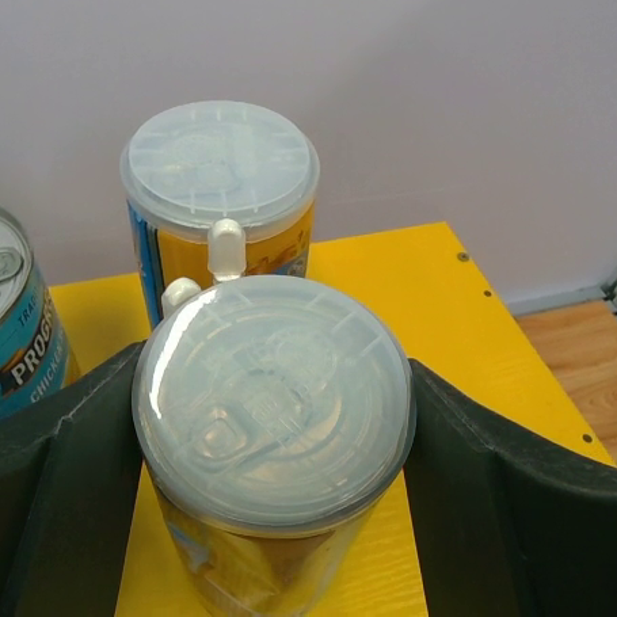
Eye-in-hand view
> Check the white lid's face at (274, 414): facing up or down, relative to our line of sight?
up
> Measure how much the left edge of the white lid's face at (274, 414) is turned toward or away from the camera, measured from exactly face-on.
toward by 2°
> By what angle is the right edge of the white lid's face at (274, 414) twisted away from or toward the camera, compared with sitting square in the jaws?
away by 2°
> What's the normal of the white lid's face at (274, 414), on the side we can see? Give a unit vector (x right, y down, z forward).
[0.09, -0.55, -0.83]
